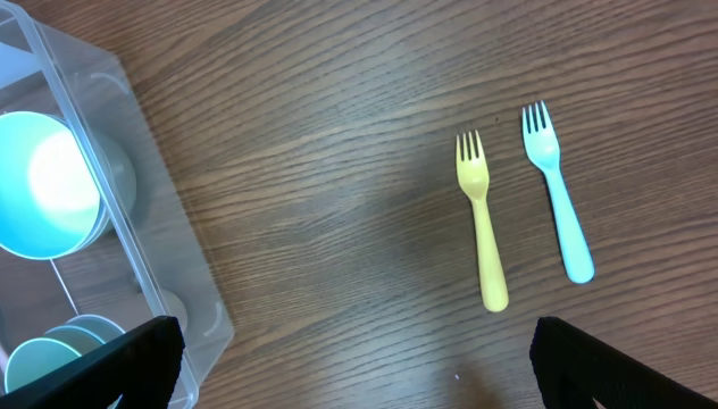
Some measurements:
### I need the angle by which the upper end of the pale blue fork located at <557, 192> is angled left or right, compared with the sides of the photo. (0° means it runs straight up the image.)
18° left

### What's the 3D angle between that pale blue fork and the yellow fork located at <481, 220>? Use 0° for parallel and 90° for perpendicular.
8°

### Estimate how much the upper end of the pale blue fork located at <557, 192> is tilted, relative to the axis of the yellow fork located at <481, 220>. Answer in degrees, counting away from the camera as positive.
-3

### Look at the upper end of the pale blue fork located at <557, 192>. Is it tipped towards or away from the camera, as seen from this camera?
Towards

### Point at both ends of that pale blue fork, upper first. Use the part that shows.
<529, 105> and <586, 283>

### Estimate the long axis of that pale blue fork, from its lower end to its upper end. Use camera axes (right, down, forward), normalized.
(-0.35, -0.93, -0.10)

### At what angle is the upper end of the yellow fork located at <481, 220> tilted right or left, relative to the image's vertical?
11° left

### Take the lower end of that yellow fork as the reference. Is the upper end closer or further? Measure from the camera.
Closer

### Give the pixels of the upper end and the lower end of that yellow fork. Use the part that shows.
<464, 133> and <499, 311>

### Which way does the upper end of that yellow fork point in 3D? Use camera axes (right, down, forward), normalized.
(-0.22, -0.97, -0.11)

